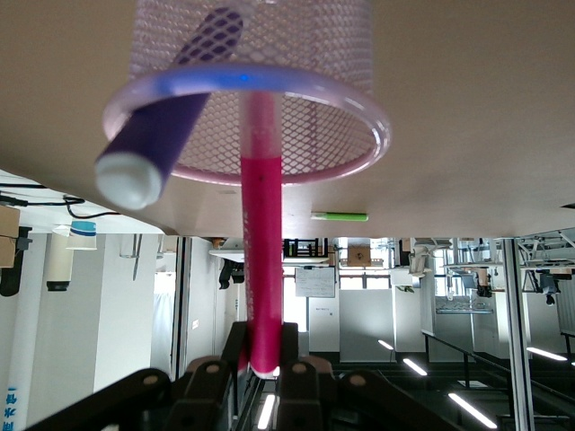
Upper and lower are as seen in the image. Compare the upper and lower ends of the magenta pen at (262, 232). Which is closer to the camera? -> The upper end
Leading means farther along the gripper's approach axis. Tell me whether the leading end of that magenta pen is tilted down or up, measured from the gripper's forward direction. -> Down
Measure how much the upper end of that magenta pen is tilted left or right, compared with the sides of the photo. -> Left by 2 deg
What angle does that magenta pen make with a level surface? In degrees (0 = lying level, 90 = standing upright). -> 59 deg
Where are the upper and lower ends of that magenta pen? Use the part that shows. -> (258, 92) and (267, 376)
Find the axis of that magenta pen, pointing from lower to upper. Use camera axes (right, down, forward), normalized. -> x=0.00, y=-0.93, z=-0.37
